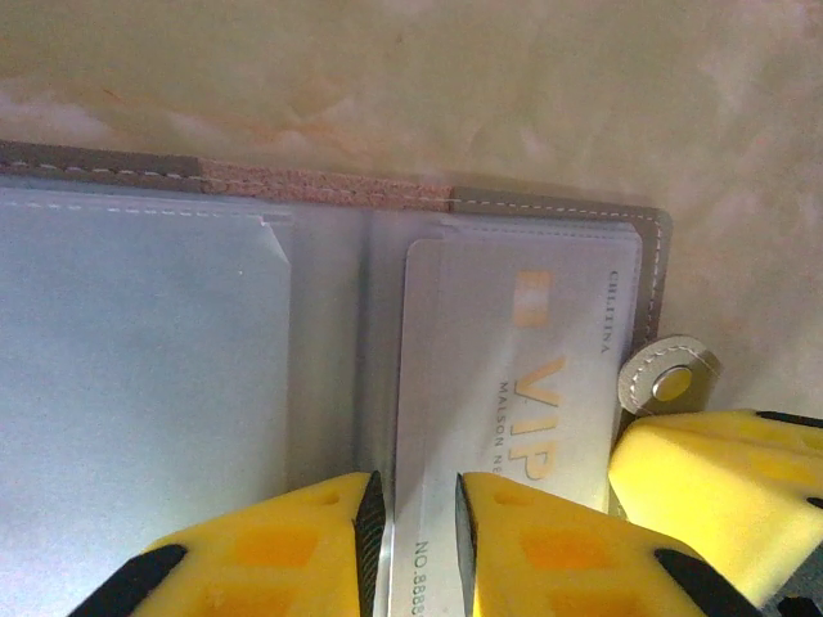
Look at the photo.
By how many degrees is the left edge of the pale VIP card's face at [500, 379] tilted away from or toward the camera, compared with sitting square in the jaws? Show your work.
Normal (right, down, forward): [0.44, 0.16, -0.89]
Line between the fingertips: [1.00, 0.01, -0.02]
Result: 27 degrees toward
